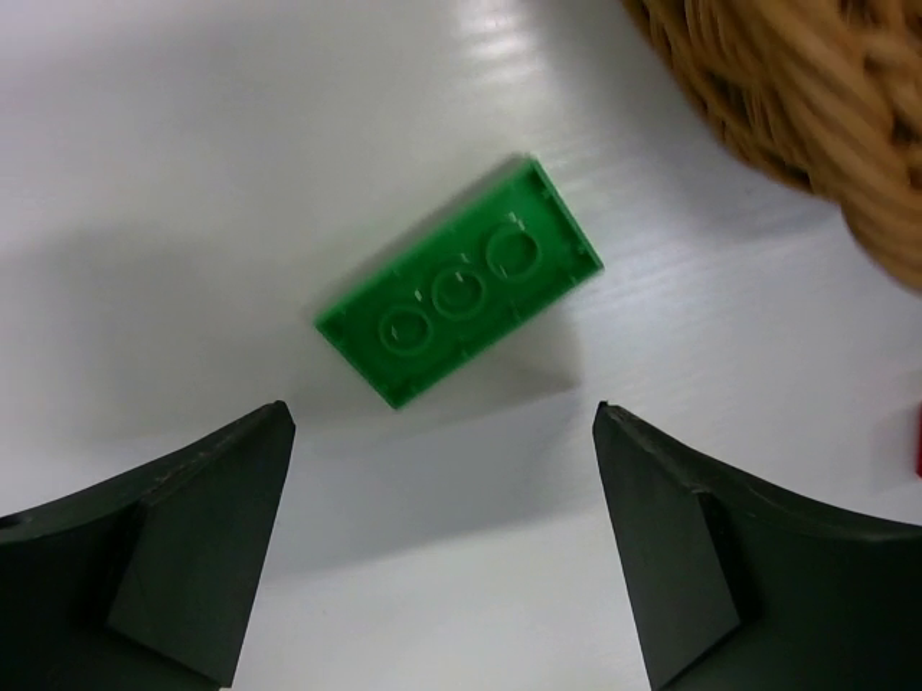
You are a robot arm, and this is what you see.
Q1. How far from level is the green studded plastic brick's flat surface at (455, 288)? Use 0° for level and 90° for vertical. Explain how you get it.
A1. Normal (right, down, forward): [0.10, 0.39, -0.92]
Up: [0.09, 0.43, -0.90]
Result: 2 degrees

